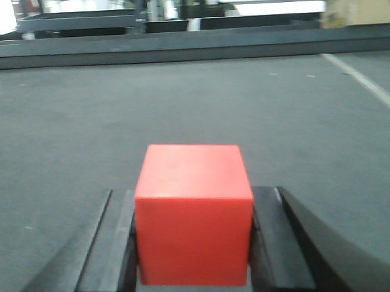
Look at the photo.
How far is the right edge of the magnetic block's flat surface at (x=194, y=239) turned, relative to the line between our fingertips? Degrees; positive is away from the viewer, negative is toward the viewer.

-1

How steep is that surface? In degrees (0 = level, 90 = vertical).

88 deg.

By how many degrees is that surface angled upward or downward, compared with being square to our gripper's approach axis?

3 deg downward.

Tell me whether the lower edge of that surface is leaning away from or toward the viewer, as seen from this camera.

Away from the viewer.

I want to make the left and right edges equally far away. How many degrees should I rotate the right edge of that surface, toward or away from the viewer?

0 deg.

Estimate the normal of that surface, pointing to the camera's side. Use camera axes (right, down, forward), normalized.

(0.00, 0.47, -0.88)

